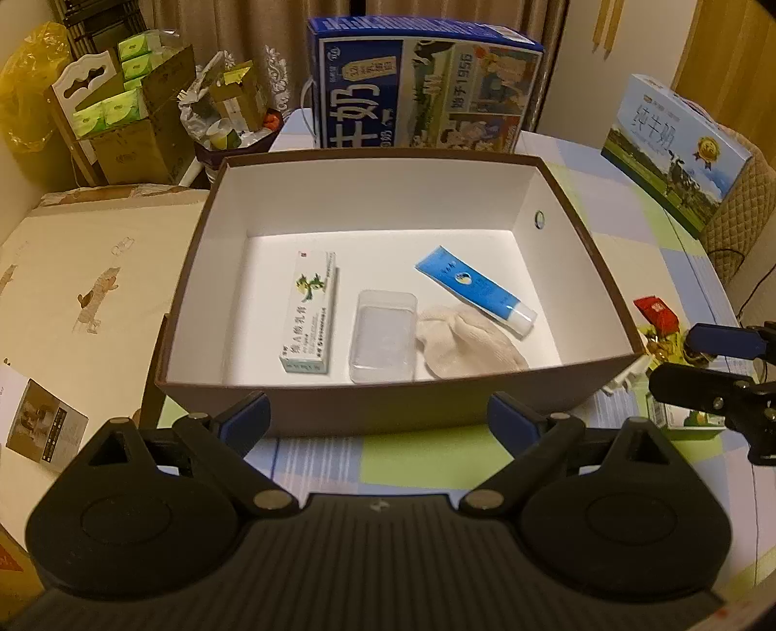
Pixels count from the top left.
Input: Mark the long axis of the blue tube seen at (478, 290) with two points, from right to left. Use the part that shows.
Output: (533, 328) and (422, 254)
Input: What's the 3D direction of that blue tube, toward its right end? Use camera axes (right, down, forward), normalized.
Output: [0.67, 0.54, -0.51]
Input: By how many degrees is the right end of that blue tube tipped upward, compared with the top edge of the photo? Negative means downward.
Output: -34
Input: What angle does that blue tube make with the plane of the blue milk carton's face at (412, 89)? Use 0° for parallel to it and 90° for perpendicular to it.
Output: 61°
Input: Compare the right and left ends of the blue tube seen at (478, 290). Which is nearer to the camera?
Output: right
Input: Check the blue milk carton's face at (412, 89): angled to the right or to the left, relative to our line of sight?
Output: right
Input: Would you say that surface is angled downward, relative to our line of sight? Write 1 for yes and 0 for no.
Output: 1
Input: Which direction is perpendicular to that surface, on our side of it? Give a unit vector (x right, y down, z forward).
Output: [0.25, 0.83, -0.50]
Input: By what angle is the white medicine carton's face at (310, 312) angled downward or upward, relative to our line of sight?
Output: up by 33°
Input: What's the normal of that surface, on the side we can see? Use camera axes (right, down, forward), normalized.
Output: [0.08, -0.54, -0.84]
